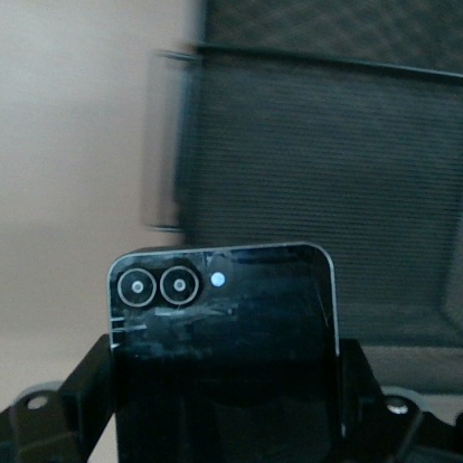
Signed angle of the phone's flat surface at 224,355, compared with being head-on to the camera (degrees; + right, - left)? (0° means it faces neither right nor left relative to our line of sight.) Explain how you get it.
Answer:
Normal (right, down, forward): [-0.03, 0.16, -0.99]
Result: -3
